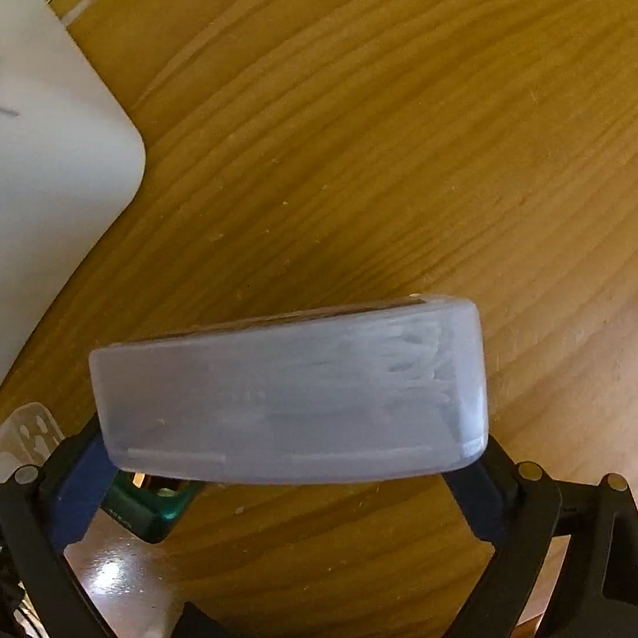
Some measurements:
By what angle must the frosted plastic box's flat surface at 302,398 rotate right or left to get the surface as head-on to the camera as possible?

Turn it right by 10°

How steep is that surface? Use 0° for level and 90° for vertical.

8°

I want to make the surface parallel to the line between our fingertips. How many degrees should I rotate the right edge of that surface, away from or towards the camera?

Turn it away from the camera by 13°

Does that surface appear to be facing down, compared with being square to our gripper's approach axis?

No

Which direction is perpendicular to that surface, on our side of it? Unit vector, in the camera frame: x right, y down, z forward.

[-0.12, 0.05, -0.99]

